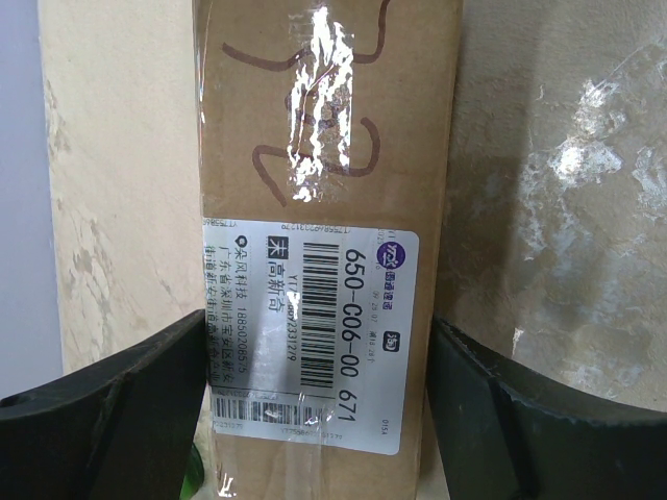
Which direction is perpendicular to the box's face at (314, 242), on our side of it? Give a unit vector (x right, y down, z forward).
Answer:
x=-0.11, y=0.19, z=-0.98
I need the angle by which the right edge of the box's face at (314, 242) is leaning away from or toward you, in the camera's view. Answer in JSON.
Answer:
{"direction": "toward", "degrees": 9}
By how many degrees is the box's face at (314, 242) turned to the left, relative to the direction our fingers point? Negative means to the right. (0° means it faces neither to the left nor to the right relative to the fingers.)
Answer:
7
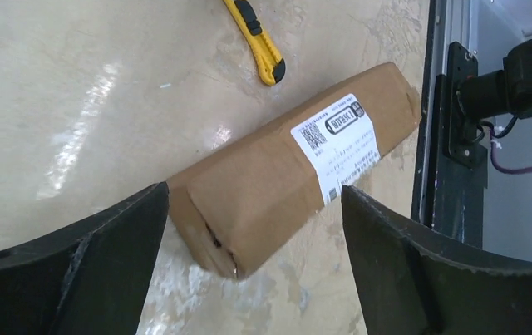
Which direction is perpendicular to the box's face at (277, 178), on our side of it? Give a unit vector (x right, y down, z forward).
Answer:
x=0.48, y=-0.12, z=-0.87
